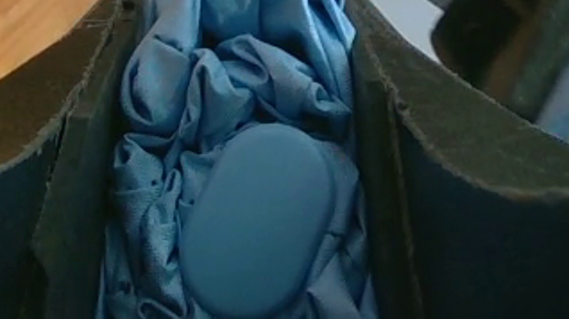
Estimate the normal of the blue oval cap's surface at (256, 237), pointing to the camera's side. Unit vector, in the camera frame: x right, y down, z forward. (-0.07, -0.02, -1.00)
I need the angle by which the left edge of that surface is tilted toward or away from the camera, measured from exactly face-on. 6 deg away from the camera
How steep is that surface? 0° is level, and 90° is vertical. 80 deg
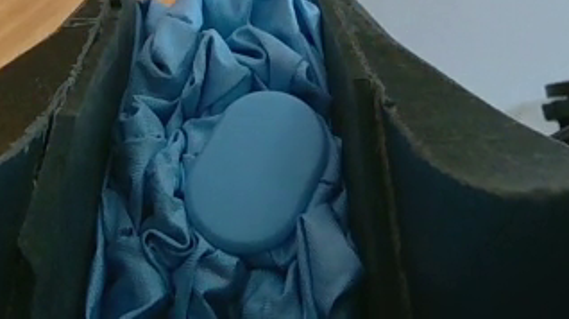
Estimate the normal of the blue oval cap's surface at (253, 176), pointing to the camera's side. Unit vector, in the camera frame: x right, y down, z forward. (-0.05, -0.33, -0.94)
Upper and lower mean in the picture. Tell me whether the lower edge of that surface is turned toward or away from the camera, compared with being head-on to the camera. toward the camera
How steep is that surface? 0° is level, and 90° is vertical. 75 deg
